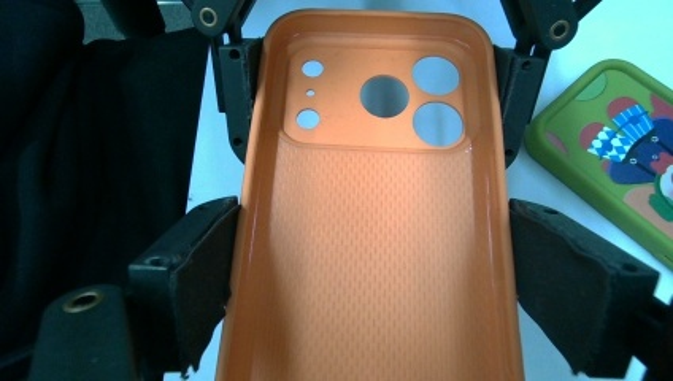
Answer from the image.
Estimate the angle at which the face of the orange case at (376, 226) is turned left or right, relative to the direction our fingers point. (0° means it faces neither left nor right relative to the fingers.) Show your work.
Normal (right, down, forward): x=-0.02, y=-0.32, z=-0.95
Fingers: x=0.00, y=-0.31, z=0.95
Result: 2 deg left
